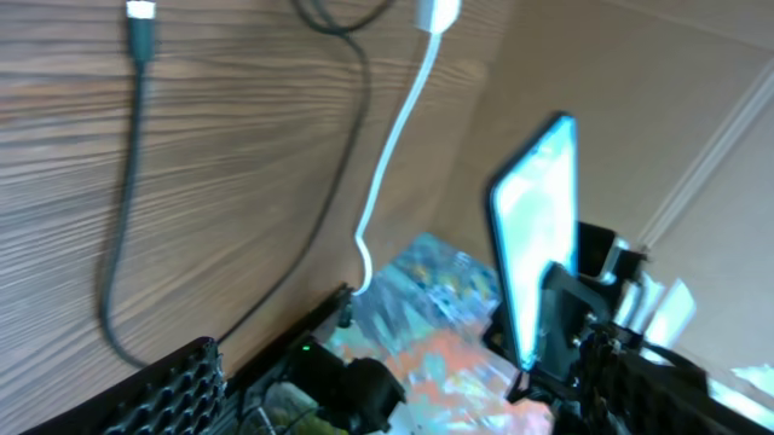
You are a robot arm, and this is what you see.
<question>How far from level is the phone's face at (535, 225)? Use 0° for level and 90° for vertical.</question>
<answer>26°</answer>
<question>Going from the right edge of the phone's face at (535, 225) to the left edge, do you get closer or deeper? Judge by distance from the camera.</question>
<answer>closer</answer>
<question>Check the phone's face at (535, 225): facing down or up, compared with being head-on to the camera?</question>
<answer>down</answer>
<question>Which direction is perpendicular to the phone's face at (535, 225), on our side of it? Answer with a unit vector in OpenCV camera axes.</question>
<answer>[0.69, 0.26, -0.68]</answer>
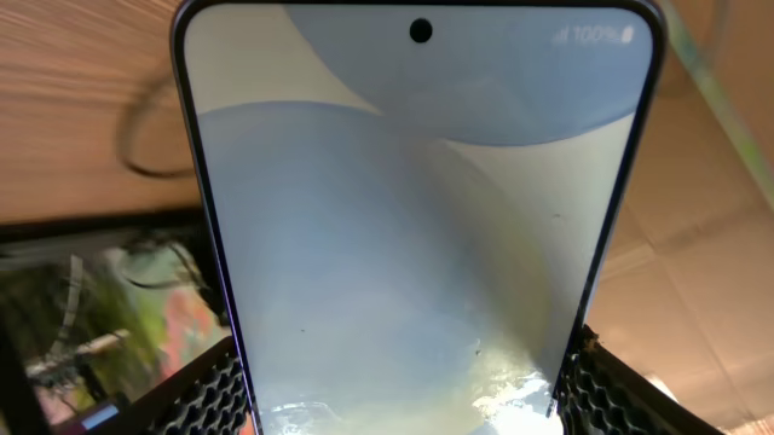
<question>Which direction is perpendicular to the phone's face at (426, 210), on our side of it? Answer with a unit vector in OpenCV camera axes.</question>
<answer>[0.00, 0.43, -0.90]</answer>
